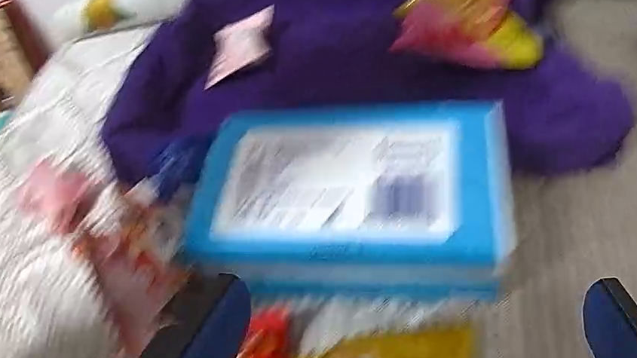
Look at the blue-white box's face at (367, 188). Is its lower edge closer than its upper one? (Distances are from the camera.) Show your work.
Normal (right, down, forward): (-0.25, -0.56, -0.79)
Result: yes
